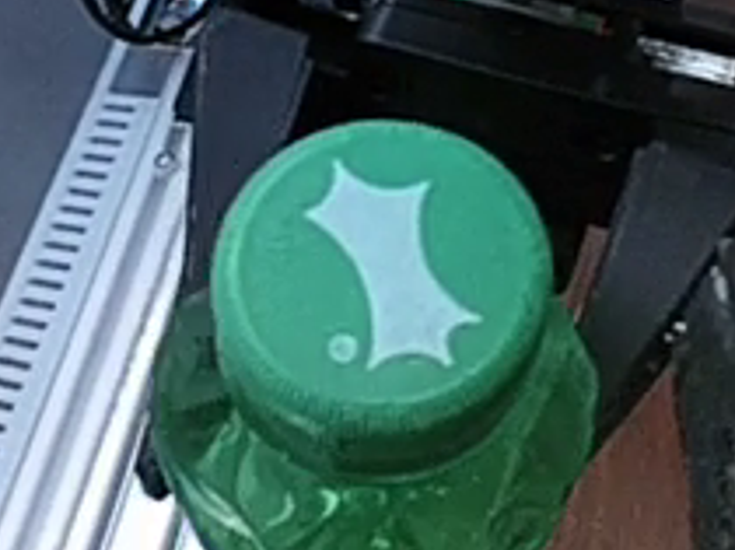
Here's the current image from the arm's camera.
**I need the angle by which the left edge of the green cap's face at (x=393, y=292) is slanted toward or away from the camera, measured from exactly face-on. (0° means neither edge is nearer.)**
0 degrees

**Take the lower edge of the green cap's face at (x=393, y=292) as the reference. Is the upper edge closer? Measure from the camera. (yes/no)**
no

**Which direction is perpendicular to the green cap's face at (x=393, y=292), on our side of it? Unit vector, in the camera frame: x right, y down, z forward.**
x=-0.01, y=-0.31, z=-0.95

